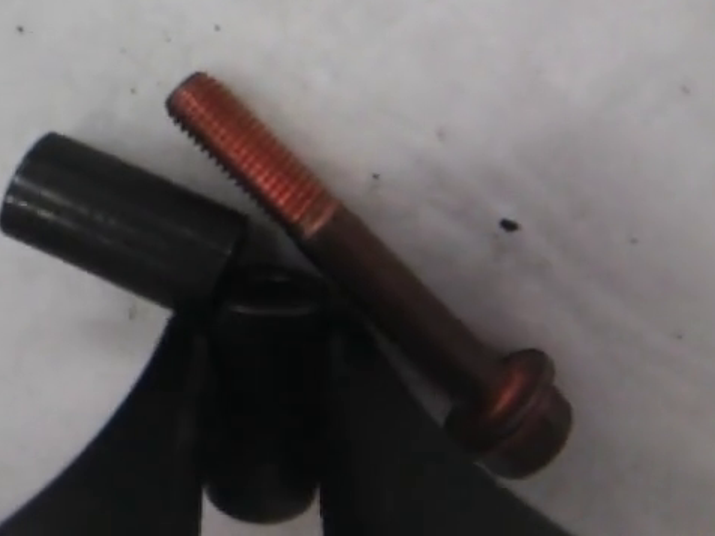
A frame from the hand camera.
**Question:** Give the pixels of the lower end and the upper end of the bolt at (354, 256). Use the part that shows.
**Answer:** (554, 457) and (182, 83)

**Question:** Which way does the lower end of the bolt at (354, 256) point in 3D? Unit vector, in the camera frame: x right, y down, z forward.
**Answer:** [0.69, 0.69, 0.23]

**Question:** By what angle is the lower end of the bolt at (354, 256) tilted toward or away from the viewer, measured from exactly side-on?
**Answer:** 14° away from the viewer

